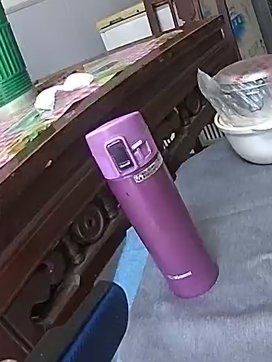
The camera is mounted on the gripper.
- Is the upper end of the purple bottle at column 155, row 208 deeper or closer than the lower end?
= Closer.
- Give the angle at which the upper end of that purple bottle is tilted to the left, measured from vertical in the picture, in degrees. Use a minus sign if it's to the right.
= 28
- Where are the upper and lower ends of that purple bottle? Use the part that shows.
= column 112, row 120 and column 202, row 293
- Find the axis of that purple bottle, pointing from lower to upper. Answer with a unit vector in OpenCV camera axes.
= x=-0.42, y=-0.81, z=-0.41
